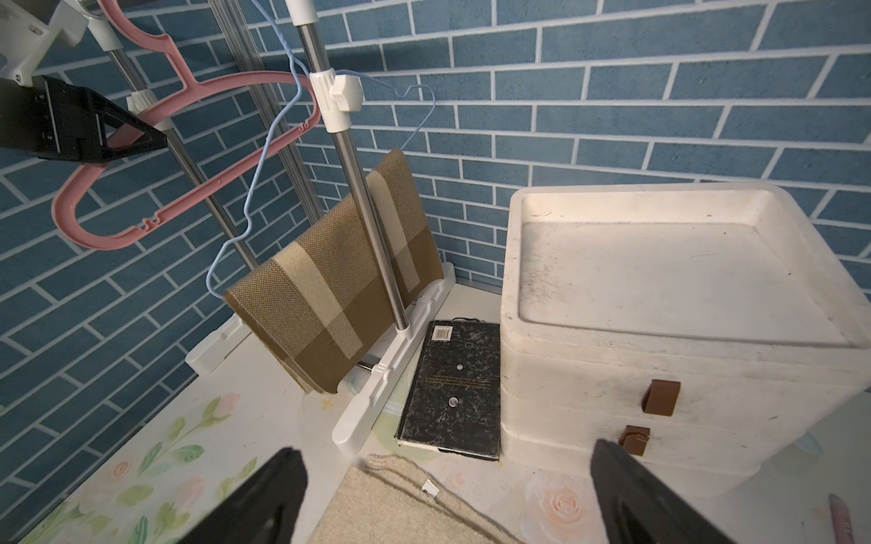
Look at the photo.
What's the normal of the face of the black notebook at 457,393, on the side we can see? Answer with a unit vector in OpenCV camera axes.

(-0.09, -0.77, -0.63)

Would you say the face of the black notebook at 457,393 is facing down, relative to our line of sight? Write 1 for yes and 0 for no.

0

